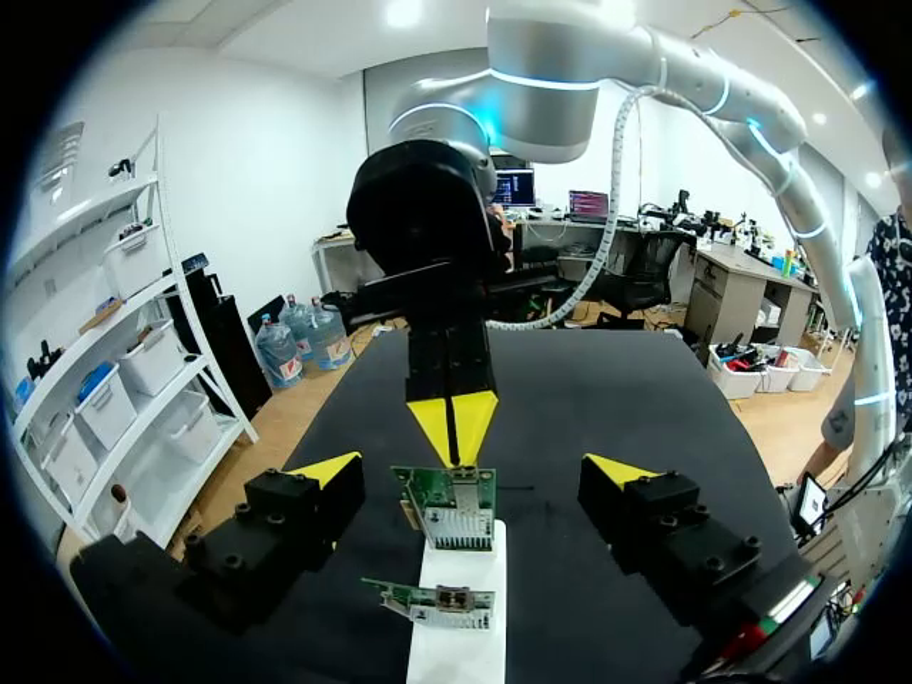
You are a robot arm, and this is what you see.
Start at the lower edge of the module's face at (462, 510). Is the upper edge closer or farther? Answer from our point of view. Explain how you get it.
Normal (right, down, forward): x=-0.06, y=0.49, z=-0.87
Result: Closer.
